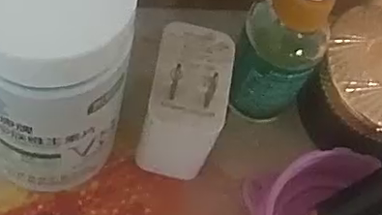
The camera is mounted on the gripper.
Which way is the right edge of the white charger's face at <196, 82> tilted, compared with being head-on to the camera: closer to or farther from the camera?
farther
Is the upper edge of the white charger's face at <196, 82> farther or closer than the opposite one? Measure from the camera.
farther
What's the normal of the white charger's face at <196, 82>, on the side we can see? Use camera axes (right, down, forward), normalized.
x=0.31, y=-0.32, z=-0.89
